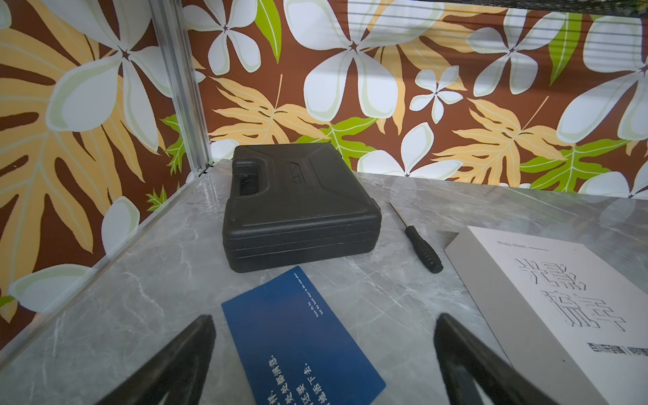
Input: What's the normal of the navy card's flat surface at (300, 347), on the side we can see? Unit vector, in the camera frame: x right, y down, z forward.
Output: [0.07, -0.82, -0.56]
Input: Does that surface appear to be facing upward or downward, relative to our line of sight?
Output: up
